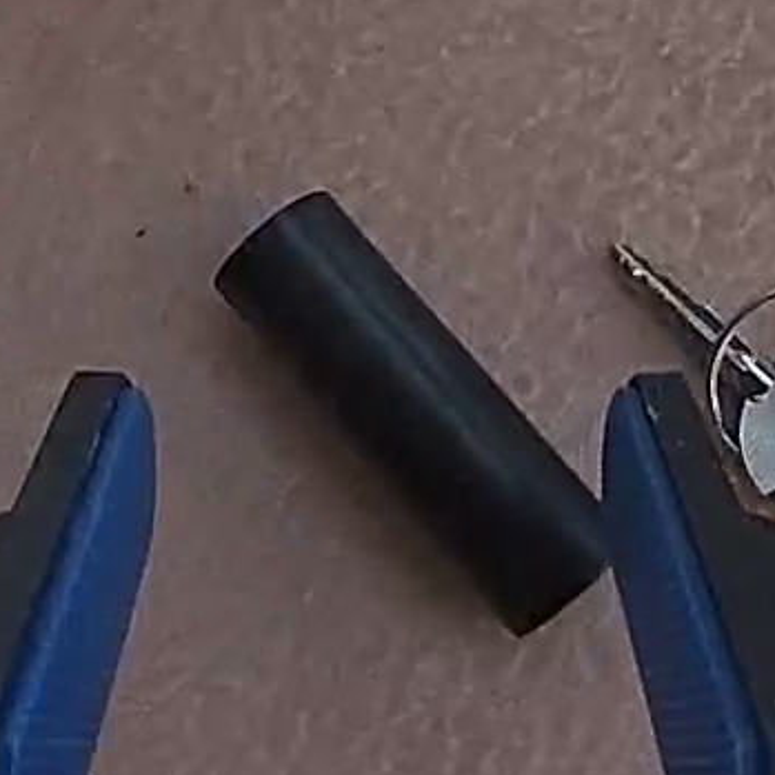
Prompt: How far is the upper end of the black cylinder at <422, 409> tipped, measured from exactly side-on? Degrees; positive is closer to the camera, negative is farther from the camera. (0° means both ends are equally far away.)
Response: -5

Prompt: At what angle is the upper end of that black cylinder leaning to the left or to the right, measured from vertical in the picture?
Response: left by 39 deg

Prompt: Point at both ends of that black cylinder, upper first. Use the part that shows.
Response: <270, 217> and <575, 598>

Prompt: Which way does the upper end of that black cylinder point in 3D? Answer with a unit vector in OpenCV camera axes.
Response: [-0.61, -0.78, 0.10]

